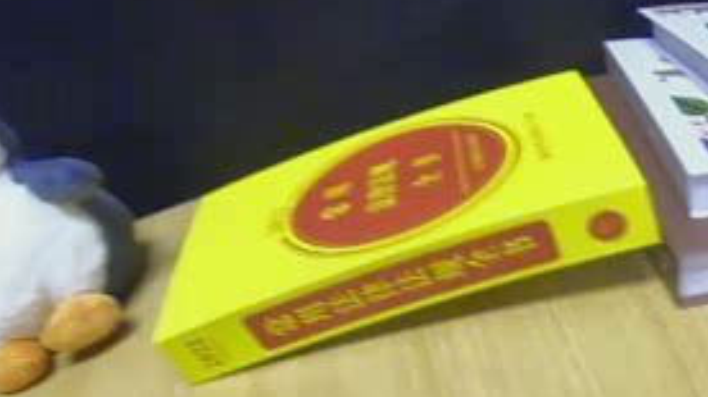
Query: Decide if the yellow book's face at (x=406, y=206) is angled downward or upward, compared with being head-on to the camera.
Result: Upward
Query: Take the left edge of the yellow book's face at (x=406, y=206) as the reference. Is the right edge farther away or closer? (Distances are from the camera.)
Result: Closer
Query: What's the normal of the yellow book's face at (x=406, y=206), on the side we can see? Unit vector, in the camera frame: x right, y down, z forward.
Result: (-0.41, -0.79, -0.45)
